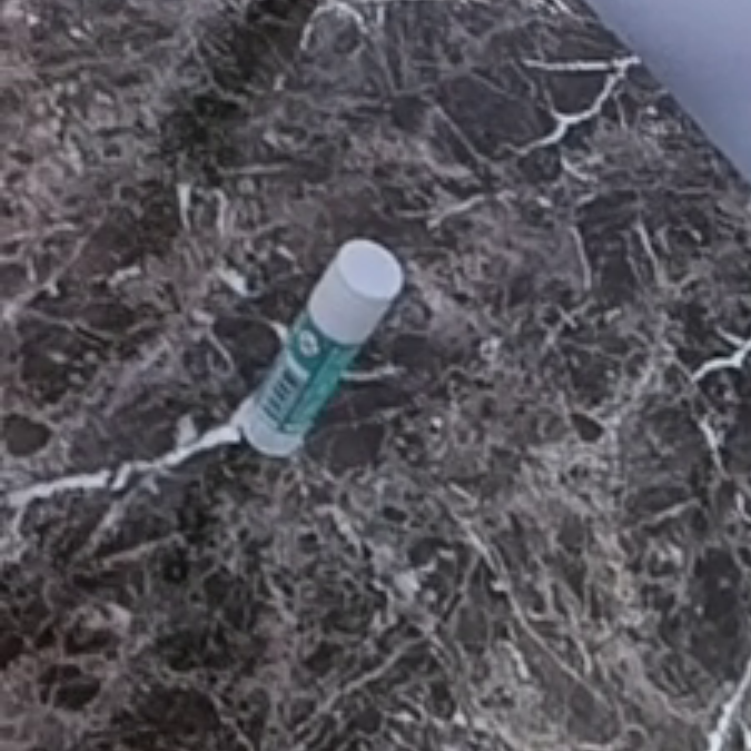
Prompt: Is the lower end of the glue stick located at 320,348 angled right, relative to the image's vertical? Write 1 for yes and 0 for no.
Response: 0

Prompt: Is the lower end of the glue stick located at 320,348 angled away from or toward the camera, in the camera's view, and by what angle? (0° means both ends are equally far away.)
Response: 44 degrees away from the camera

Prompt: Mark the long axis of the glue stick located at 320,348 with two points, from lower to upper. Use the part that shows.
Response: 260,452 and 385,248

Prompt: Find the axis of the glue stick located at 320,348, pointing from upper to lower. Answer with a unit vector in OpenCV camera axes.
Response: (-0.43, 0.60, 0.68)

